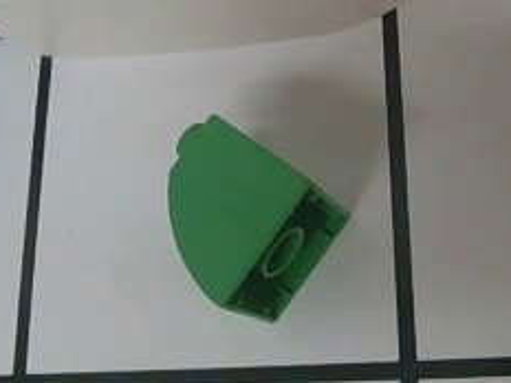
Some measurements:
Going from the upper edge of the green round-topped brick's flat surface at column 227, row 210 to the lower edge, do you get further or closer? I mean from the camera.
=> closer
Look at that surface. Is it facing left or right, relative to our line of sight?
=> left
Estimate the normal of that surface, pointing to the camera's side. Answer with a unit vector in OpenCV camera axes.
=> x=-0.35, y=-0.25, z=-0.90
